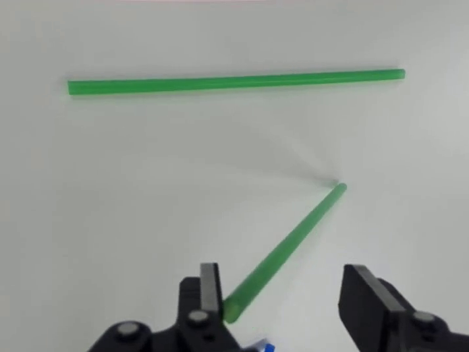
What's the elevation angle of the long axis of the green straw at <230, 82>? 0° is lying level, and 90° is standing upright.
0 degrees
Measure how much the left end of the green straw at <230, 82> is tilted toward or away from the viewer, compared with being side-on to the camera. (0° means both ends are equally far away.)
toward by 26 degrees
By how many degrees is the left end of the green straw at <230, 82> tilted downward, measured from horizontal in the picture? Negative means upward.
2
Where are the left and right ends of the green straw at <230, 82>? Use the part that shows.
<68, 89> and <404, 74>
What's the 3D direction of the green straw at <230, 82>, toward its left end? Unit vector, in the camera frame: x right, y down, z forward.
(-0.92, 0.09, -0.38)
